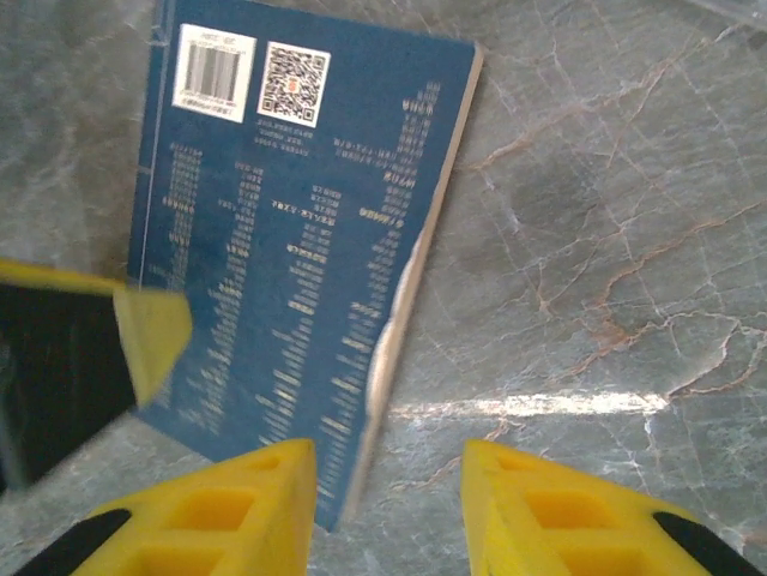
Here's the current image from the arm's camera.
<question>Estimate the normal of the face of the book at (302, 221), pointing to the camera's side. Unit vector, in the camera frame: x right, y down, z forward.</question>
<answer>(-0.26, 0.20, -0.94)</answer>
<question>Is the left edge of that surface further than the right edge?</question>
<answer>Yes</answer>
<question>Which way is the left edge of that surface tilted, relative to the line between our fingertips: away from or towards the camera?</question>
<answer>Away from the camera</answer>
